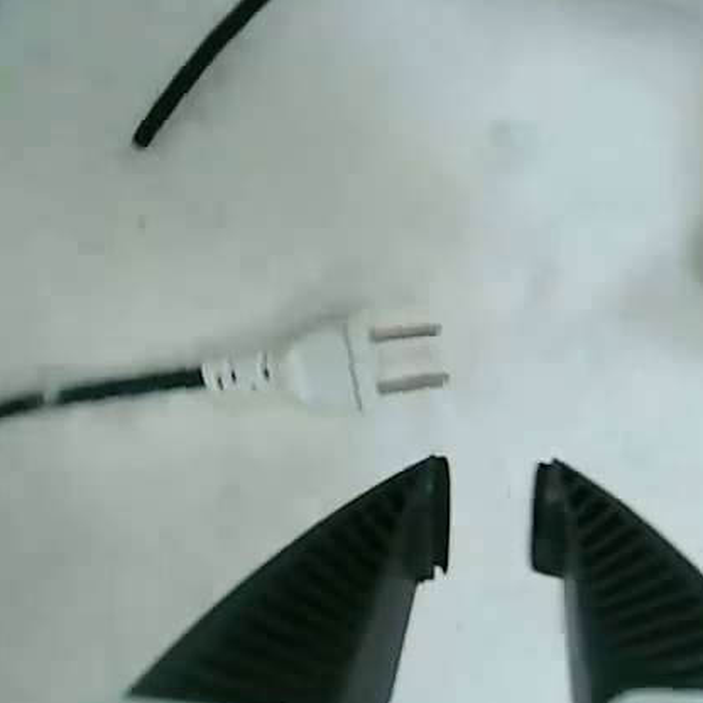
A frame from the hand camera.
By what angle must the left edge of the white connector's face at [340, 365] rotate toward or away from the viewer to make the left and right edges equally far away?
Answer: turn it toward the viewer by 8 degrees
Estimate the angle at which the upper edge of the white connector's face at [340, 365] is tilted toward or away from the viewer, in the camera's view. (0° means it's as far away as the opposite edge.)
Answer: toward the viewer by 13 degrees
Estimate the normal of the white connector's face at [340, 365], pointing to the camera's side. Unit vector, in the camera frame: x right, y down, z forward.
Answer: x=-0.12, y=0.20, z=-0.97
